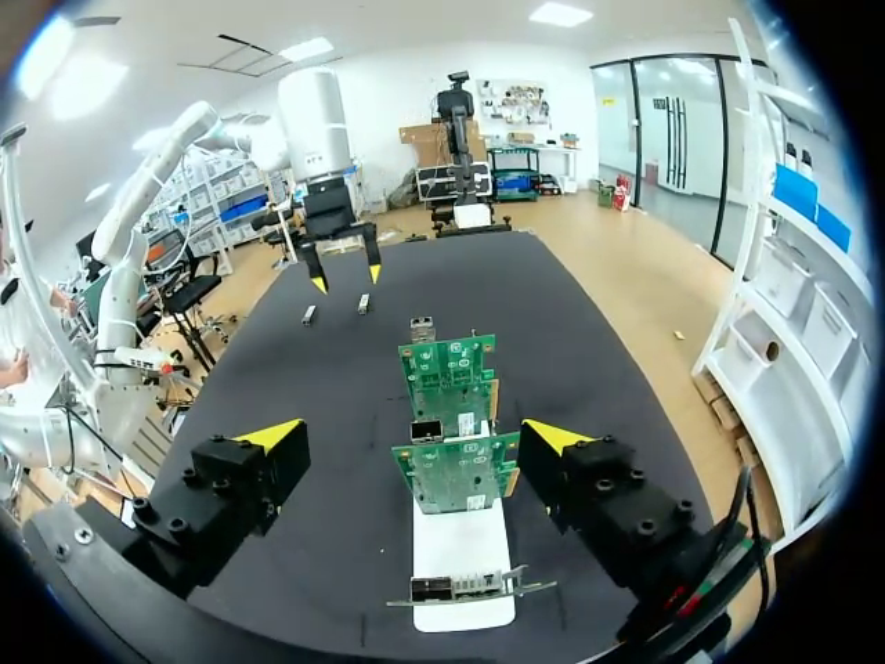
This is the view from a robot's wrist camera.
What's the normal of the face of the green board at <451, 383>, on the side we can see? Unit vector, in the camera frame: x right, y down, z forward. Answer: x=0.09, y=0.60, z=-0.79
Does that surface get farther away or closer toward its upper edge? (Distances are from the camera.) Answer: closer
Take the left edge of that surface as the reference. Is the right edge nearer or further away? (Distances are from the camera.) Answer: further away
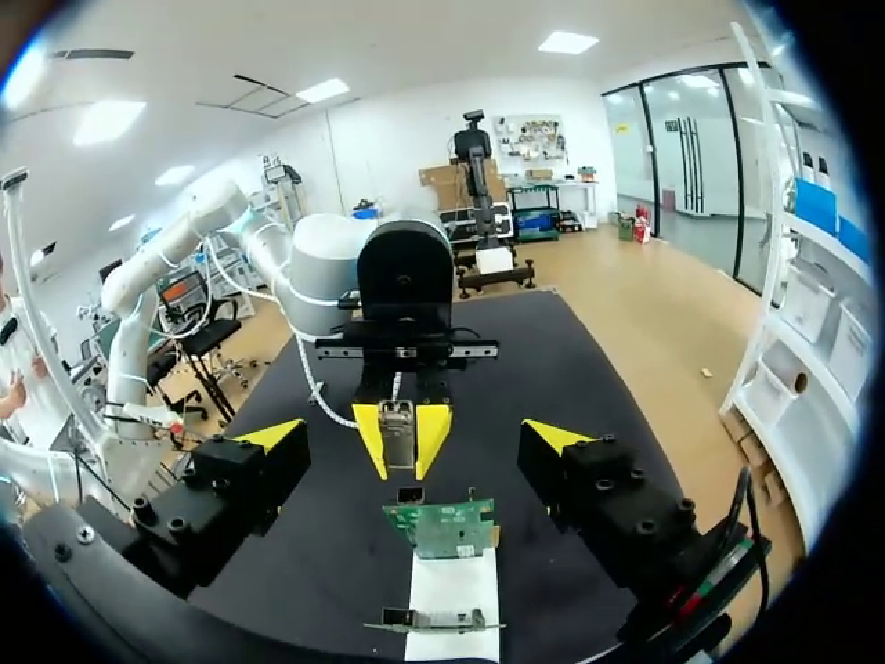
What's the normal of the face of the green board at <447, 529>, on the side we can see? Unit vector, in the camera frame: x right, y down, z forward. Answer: x=0.02, y=0.48, z=-0.87
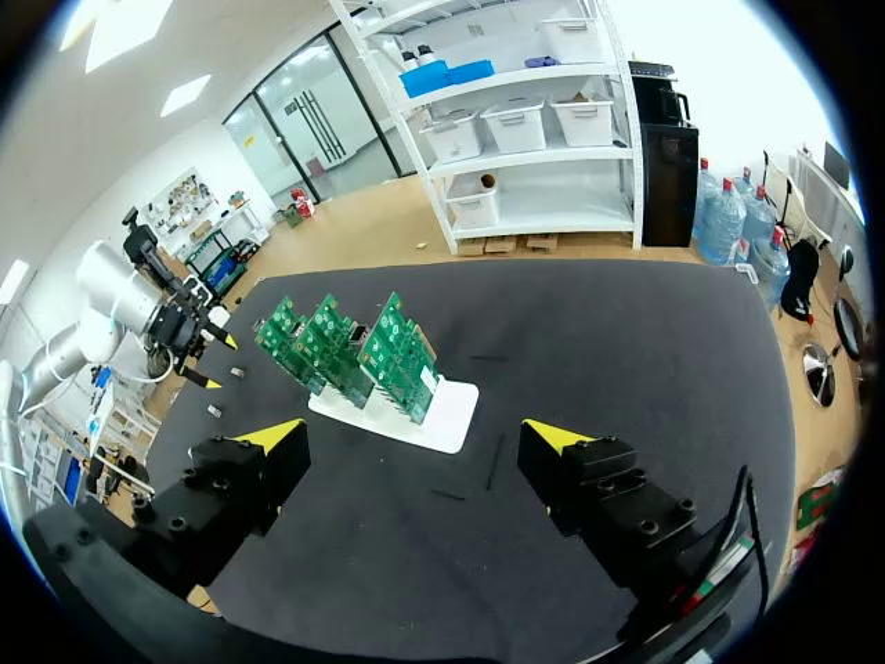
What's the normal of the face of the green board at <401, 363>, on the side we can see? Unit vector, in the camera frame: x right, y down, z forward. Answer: x=0.89, y=0.07, z=-0.44
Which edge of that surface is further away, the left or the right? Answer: right
